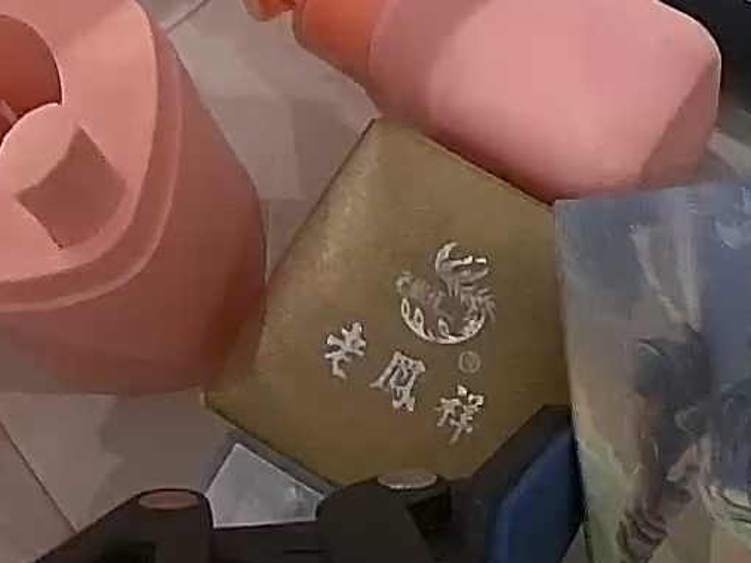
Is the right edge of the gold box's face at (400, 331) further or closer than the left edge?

Closer.

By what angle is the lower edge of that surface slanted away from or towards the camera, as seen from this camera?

Towards the camera by 15°.

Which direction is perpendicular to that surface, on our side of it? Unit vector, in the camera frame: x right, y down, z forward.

(-0.16, -0.30, -0.94)

